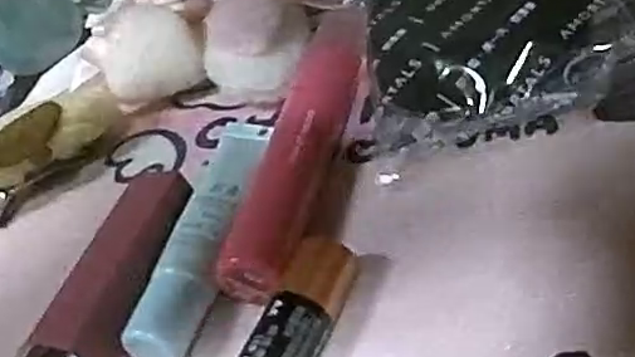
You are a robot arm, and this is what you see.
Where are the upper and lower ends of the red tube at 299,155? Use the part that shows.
355,8 and 241,301

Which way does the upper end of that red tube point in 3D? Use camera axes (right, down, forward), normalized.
[0.25, -0.69, 0.68]

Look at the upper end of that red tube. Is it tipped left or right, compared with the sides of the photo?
Right

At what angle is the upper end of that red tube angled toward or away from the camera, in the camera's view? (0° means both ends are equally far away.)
46 degrees away

